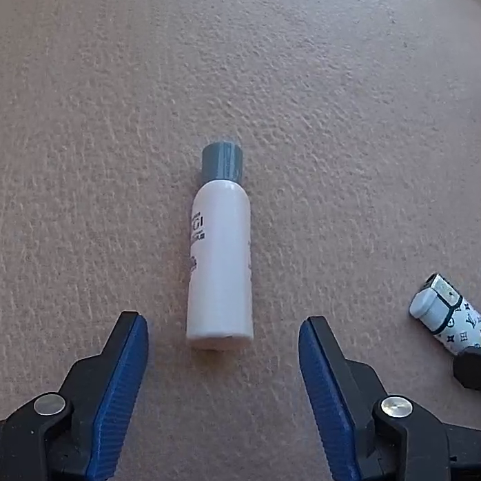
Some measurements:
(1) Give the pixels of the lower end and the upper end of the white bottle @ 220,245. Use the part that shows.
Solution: 216,350 and 224,140
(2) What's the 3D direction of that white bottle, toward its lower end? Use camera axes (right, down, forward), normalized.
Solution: (-0.01, 0.88, -0.47)
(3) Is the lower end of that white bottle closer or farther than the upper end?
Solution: closer
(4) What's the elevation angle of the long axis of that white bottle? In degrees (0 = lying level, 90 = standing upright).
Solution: 4°
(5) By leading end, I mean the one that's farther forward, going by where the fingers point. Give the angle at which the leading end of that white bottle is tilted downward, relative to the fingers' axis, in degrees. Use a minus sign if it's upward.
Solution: -43
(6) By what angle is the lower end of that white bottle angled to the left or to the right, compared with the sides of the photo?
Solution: 2° to the left
